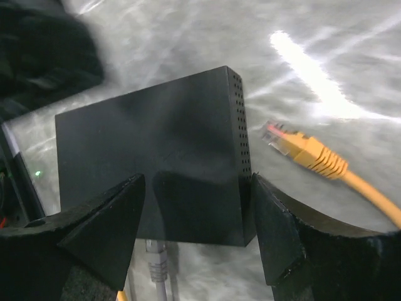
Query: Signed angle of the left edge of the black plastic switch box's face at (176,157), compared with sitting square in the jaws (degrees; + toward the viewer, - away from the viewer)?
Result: -25
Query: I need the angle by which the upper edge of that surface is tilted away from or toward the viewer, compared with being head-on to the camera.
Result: Toward by 3 degrees.
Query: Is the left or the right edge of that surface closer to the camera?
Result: Right.
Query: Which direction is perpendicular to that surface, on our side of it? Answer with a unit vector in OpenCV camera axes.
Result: [-0.46, 0.02, -0.89]
